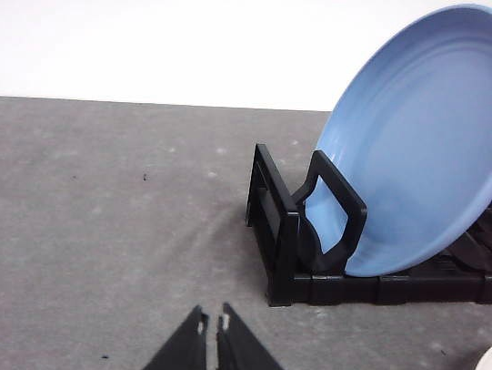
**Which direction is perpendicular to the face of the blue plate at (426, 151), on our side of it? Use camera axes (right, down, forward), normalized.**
(-0.91, -0.28, -0.30)

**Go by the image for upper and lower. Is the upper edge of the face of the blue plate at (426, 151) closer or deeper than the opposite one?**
Deeper.

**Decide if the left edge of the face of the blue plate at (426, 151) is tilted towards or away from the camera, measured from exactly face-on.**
Away from the camera.

